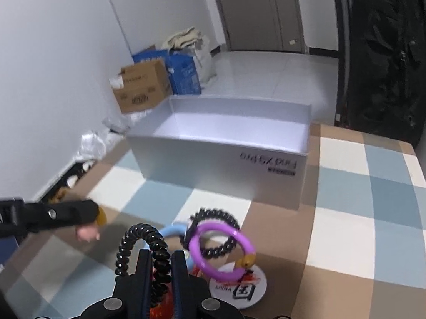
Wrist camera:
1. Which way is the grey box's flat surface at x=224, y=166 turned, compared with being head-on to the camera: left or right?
Left.
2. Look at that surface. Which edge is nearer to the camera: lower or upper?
The upper edge.
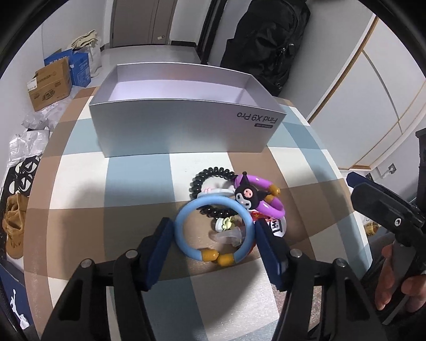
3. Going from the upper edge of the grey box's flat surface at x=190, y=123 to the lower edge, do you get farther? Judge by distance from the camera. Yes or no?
Yes.
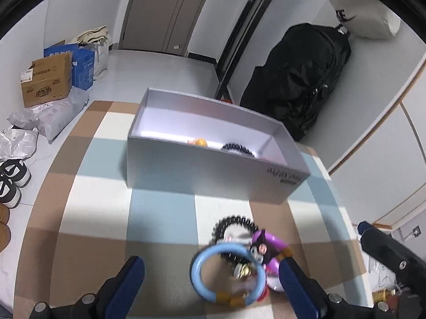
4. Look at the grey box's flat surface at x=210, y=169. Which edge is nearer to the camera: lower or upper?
The upper edge.
